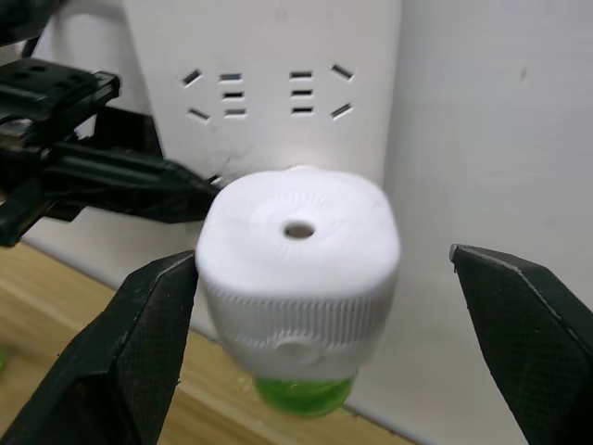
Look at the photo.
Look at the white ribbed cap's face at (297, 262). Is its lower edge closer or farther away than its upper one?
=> Closer
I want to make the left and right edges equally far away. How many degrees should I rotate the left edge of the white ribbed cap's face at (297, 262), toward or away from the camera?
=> Turn it toward the camera by 2 degrees
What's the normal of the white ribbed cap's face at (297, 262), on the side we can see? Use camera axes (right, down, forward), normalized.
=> x=-0.03, y=-0.75, z=-0.66
